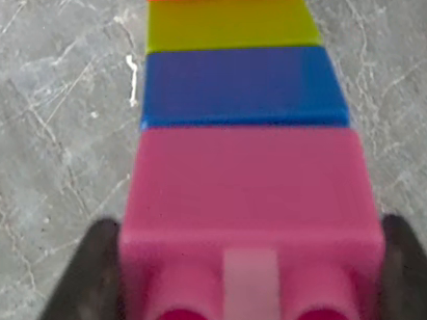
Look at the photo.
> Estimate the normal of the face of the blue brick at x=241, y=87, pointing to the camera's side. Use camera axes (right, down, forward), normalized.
x=-0.01, y=-0.79, z=-0.61
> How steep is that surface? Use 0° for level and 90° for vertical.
89 degrees
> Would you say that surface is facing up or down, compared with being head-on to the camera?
up
